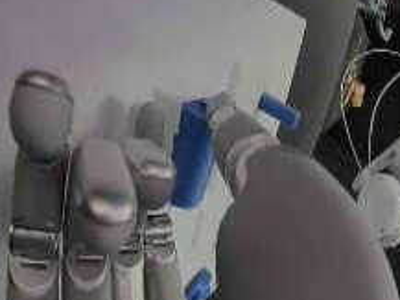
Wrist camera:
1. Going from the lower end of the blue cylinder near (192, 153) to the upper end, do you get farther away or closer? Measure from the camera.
Closer.
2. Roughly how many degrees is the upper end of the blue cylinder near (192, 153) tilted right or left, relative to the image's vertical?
2° right.
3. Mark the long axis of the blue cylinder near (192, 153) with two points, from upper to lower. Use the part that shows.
(194, 99) and (190, 207)
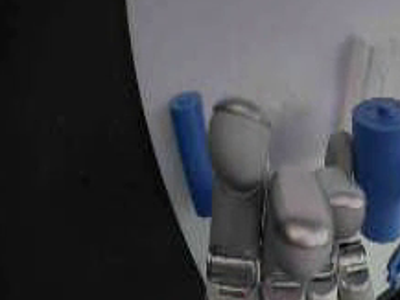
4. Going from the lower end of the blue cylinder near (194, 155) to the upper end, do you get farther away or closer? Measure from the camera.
Closer.
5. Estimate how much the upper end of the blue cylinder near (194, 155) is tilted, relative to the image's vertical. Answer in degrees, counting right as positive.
-11
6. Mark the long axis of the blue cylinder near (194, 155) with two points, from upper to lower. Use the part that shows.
(183, 92) and (207, 216)
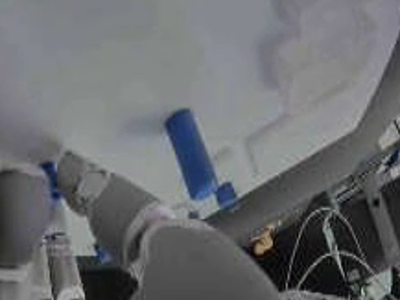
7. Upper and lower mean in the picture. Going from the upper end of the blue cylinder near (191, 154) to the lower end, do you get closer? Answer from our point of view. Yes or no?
Yes.
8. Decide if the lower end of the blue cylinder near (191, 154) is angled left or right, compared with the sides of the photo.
Right.
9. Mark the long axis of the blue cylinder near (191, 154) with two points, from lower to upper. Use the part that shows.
(206, 196) and (175, 112)
